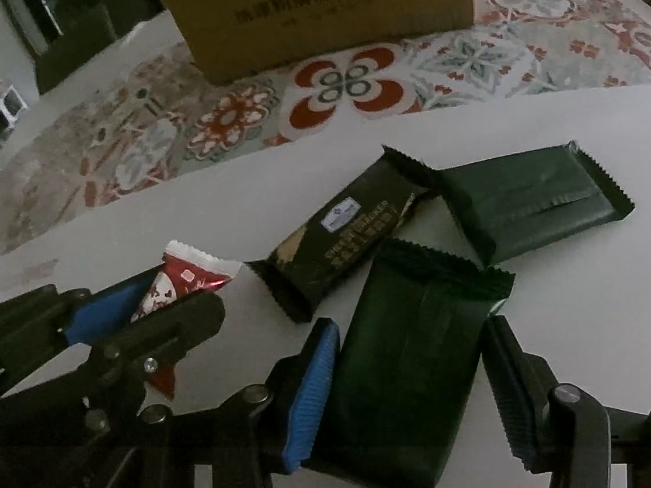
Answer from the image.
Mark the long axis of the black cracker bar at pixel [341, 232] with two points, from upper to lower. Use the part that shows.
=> [409, 164] and [274, 302]
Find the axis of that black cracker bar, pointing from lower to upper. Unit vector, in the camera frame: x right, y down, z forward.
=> x=0.69, y=-0.70, z=0.15
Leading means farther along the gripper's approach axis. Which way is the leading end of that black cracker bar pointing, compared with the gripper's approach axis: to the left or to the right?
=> Right.
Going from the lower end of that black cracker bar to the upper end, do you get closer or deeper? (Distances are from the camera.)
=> Deeper.
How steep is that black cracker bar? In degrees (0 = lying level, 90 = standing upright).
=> 0°.
